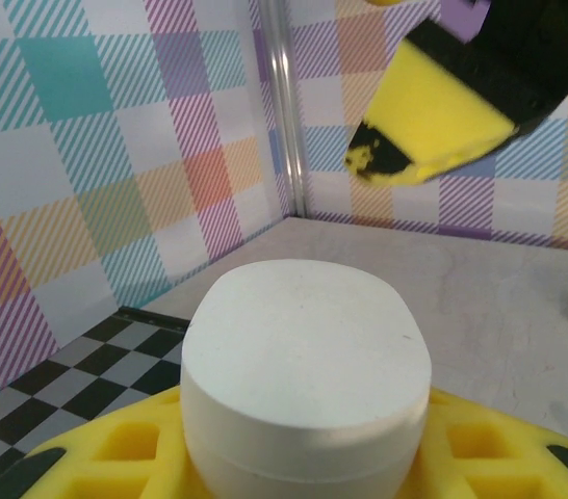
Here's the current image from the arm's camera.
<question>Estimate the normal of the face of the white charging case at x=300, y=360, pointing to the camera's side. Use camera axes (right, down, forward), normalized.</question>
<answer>(0.04, -0.91, -0.41)</answer>
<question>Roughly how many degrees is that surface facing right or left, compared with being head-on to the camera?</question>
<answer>5 deg right.</answer>
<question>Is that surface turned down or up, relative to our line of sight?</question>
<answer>Up.</answer>
